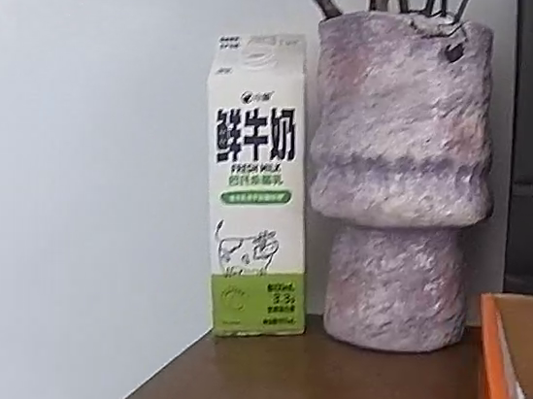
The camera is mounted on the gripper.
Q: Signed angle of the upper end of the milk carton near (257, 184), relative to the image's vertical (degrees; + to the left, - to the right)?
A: -1
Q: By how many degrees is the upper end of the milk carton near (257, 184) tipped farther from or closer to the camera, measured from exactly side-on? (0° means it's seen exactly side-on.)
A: closer by 4 degrees
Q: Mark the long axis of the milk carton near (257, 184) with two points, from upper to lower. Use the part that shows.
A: (261, 35) and (256, 334)
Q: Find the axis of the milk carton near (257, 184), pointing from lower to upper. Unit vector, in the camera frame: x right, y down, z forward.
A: (0.01, -1.00, -0.09)
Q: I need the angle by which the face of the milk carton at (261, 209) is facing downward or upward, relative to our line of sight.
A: down by 6 degrees
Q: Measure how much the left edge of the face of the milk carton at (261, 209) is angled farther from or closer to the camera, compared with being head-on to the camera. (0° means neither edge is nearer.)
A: farther by 5 degrees
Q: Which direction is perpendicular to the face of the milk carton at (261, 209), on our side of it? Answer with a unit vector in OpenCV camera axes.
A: (-0.08, 0.10, -0.99)
